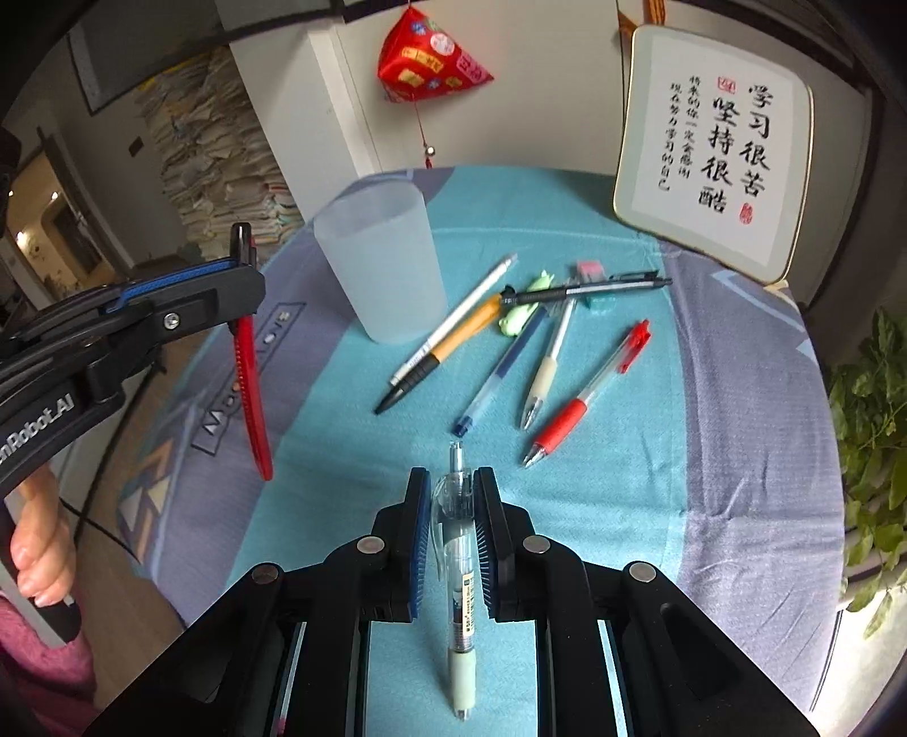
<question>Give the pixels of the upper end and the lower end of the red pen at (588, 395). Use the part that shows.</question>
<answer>(650, 322) and (523, 465)</answer>
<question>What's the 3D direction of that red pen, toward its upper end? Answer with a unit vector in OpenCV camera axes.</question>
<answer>x=0.73, y=-0.59, z=0.34</answer>
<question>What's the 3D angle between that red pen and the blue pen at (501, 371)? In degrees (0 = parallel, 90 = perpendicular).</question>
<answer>14 degrees</answer>
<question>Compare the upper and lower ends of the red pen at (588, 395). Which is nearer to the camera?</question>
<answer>The lower end</answer>
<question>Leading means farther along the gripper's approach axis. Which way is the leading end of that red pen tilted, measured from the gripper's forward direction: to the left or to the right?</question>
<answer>To the right</answer>
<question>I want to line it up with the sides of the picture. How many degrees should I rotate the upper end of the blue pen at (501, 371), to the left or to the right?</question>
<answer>Turn it to the left by 33 degrees</answer>
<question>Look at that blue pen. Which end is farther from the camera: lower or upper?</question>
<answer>The upper end</answer>
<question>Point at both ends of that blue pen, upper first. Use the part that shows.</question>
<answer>(543, 306) and (457, 436)</answer>
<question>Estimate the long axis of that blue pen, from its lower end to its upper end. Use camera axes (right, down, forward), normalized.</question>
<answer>x=0.54, y=-0.74, z=0.41</answer>
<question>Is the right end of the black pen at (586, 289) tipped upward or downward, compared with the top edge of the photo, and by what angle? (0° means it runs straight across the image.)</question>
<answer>Upward by 9 degrees</answer>
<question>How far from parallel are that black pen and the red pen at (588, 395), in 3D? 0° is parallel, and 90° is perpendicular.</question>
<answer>34 degrees</answer>
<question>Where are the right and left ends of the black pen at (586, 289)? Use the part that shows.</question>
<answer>(671, 277) and (501, 304)</answer>
